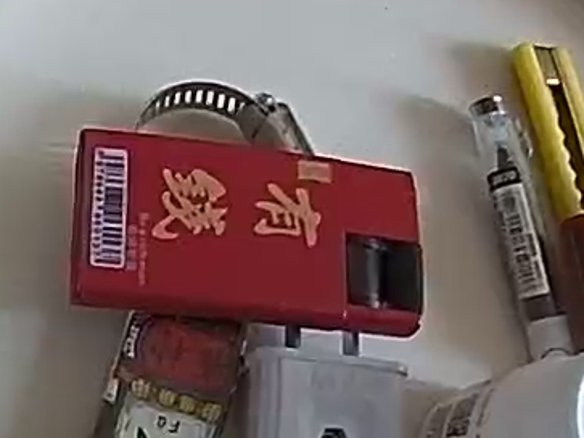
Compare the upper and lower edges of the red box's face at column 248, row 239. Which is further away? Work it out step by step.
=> Normal (right, down, forward): [0.30, -0.35, -0.89]
Result: the upper edge
